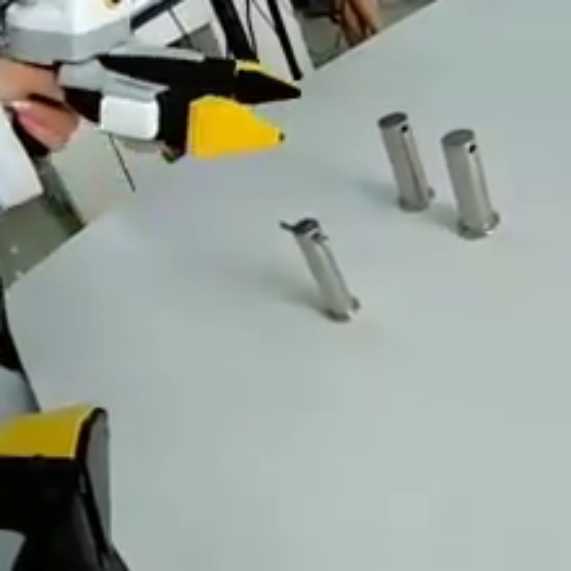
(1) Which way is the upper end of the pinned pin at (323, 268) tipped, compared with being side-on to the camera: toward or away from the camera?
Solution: Toward the camera
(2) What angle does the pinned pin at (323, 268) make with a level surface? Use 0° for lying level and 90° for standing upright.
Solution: 88°
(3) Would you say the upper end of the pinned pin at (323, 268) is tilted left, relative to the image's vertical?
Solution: Yes
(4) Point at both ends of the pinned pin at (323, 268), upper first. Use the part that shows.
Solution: (301, 215) and (346, 320)
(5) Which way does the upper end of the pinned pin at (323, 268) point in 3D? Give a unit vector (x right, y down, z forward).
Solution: (-0.35, -0.70, -0.62)
